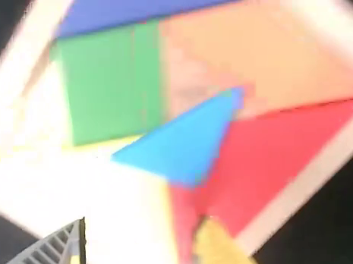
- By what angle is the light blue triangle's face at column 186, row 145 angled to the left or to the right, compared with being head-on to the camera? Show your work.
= Normal (right, down, forward): x=0.14, y=0.21, z=-0.97
Result: Right by 10°
